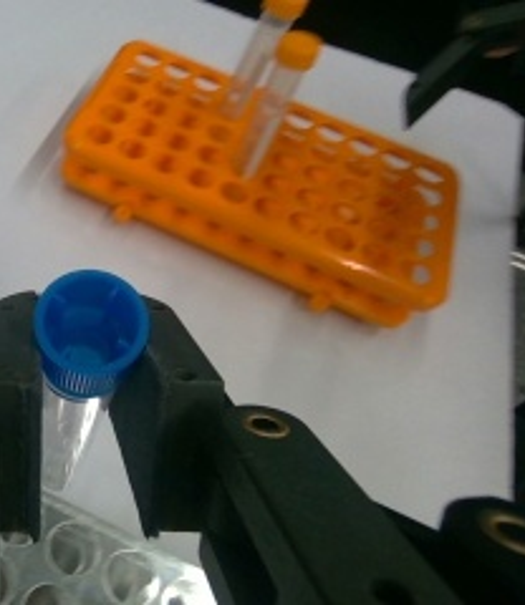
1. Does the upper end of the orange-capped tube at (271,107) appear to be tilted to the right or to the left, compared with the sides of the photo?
Right
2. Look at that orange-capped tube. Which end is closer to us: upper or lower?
Upper
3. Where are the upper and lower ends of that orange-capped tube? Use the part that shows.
(305,31) and (241,176)
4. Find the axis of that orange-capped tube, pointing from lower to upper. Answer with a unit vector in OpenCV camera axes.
(0.34, -0.56, -0.75)
